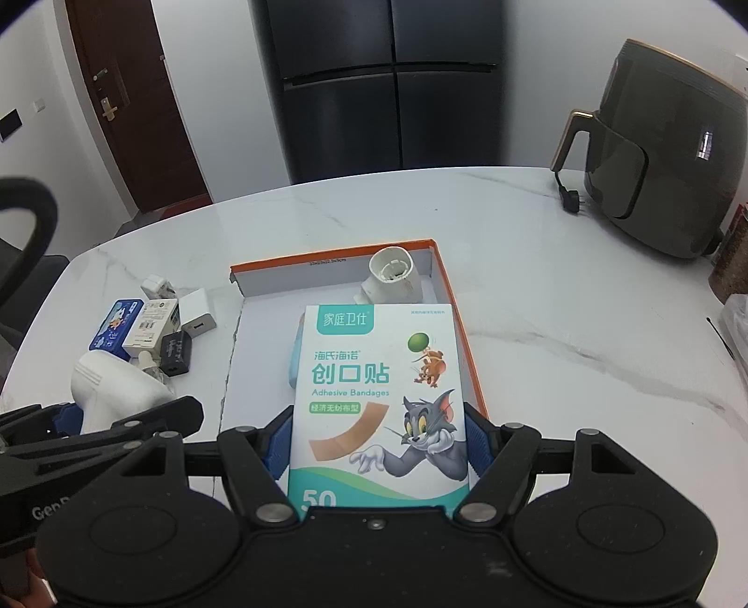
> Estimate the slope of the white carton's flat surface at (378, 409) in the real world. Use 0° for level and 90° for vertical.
8 degrees
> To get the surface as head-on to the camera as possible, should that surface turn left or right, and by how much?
turn it right by 1 degree
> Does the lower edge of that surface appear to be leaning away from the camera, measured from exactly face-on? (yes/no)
no
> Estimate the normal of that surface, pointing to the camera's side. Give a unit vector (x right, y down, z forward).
x=-0.03, y=-0.59, z=-0.81
